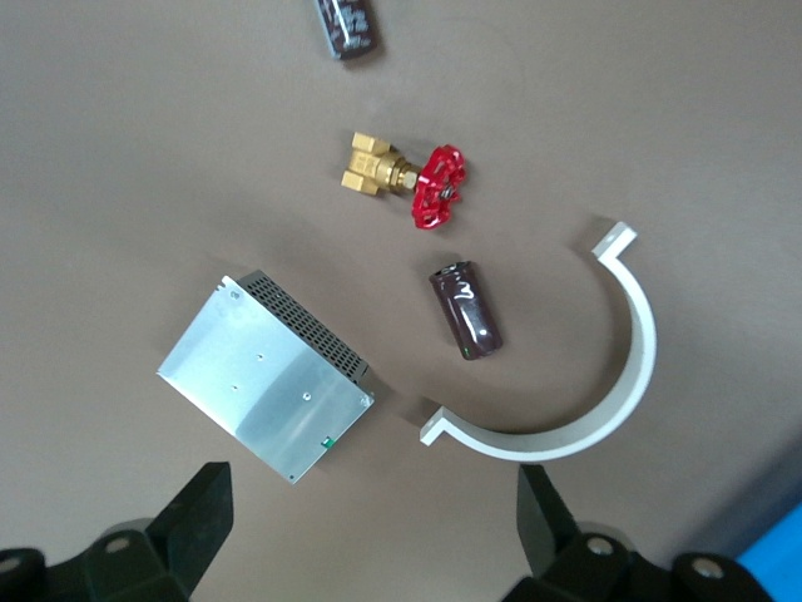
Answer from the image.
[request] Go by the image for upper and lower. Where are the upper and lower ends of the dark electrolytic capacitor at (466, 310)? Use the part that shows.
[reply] (446, 266) and (486, 355)
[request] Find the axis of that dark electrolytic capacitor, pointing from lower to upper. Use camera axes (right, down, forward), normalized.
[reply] (-0.42, -0.90, -0.11)
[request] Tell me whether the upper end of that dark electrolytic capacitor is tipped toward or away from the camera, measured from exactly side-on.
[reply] toward
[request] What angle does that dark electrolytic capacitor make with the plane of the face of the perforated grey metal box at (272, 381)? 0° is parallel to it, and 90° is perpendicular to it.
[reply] 4°
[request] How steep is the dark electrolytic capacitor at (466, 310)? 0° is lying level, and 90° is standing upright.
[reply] 4°
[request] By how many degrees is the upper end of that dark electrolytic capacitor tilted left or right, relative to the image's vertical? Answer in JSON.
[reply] {"direction": "left", "degrees": 24}
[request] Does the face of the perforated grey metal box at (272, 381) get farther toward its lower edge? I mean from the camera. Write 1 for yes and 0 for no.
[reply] 1
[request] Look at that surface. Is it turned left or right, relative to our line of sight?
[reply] left
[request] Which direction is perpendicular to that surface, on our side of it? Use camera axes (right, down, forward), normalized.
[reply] (-0.15, 0.26, -0.95)
